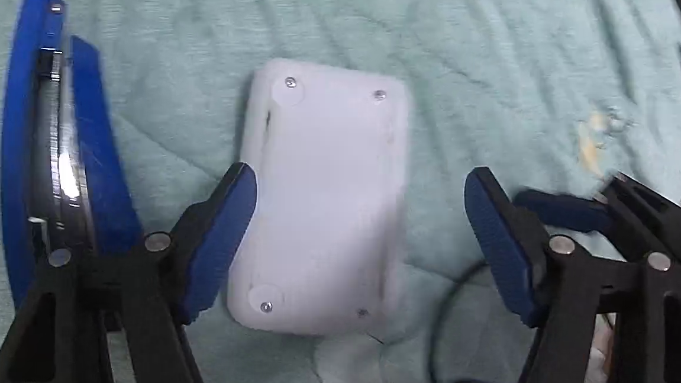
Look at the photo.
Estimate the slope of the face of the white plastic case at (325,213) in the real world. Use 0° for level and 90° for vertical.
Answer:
7°
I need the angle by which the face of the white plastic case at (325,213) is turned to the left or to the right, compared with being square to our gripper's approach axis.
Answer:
To the right by 18°
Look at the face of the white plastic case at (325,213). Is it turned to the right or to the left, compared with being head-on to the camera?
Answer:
To the right
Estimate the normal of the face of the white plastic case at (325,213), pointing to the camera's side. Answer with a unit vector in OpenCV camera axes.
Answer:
(0.22, -0.01, -0.97)
